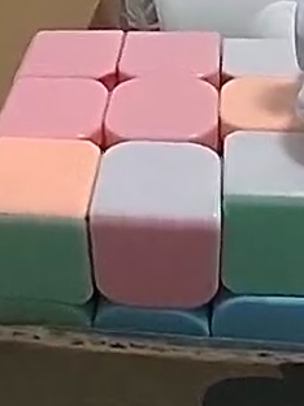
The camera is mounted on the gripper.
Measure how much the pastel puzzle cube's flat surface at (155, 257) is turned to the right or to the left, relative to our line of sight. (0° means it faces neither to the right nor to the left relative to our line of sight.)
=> 7 degrees left
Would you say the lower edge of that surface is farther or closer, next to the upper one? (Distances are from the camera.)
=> Farther
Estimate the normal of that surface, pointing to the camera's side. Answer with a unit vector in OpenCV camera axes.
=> x=-0.10, y=0.53, z=-0.84
